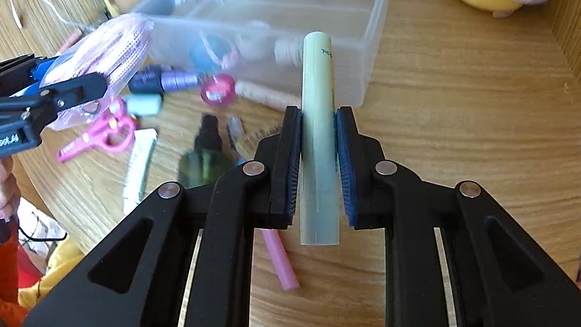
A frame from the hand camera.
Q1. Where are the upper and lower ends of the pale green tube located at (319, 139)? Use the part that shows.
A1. (316, 31) and (321, 246)

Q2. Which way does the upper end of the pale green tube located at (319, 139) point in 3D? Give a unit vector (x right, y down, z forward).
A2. [0.03, -0.96, 0.27]

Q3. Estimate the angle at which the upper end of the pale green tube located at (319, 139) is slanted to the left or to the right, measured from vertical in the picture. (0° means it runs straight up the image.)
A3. left by 1 degree

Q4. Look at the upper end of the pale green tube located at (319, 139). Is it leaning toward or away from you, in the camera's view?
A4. away

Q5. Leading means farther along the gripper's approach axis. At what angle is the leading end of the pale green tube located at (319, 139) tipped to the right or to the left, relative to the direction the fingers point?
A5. left by 1 degree

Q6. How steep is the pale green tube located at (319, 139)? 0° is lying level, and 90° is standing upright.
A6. 10 degrees

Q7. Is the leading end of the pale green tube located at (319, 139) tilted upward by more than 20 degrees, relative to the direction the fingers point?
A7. yes

